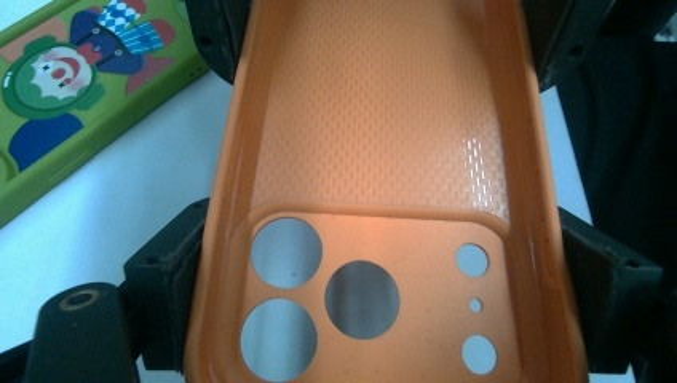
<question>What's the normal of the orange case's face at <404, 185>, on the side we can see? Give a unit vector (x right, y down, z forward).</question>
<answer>[0.01, -0.35, -0.94]</answer>
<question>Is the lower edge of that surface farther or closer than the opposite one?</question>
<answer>Closer.</answer>
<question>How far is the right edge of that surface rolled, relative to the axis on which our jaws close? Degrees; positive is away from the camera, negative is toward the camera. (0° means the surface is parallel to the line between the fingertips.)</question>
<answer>0</answer>
